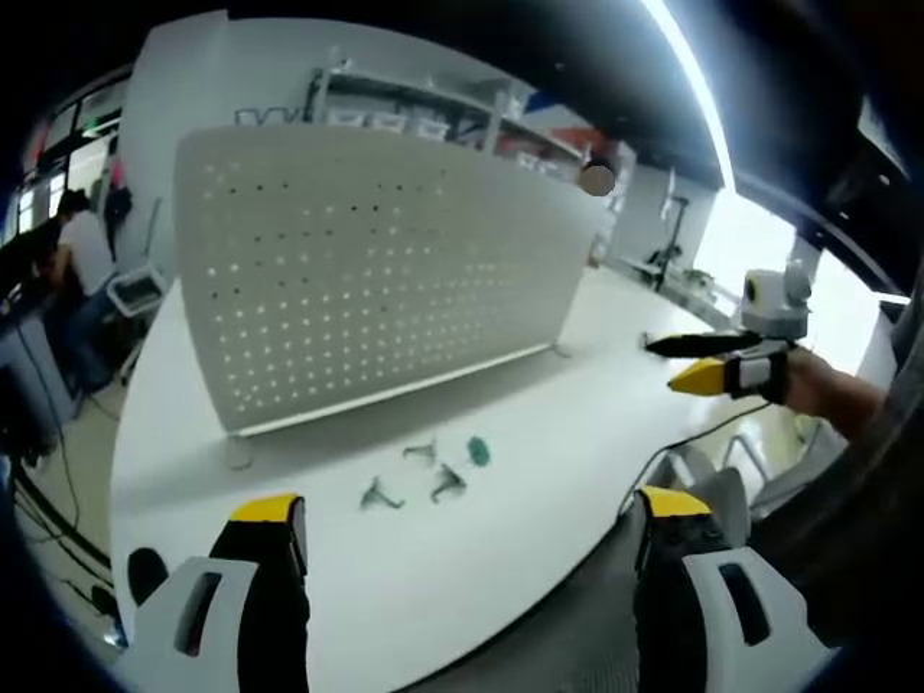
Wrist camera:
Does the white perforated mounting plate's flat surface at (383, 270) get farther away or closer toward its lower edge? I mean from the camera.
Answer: farther away
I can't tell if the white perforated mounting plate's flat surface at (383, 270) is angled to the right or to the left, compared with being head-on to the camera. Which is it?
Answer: right
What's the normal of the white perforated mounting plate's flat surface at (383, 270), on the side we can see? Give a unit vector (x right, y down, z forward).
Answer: (0.60, 0.51, -0.61)
